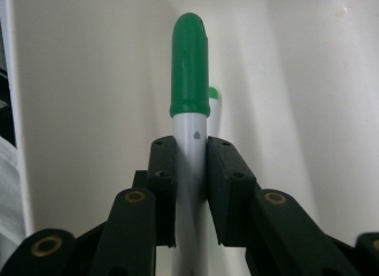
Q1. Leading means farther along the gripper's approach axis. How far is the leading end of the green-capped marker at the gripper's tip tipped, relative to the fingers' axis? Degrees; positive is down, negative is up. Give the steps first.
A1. Ends: upper column 191, row 13; lower column 190, row 116
Axis, lower to upper (right, down, forward): (0.01, -0.99, 0.15)
Fingers: (-0.10, -0.31, 0.95)
Result: -64

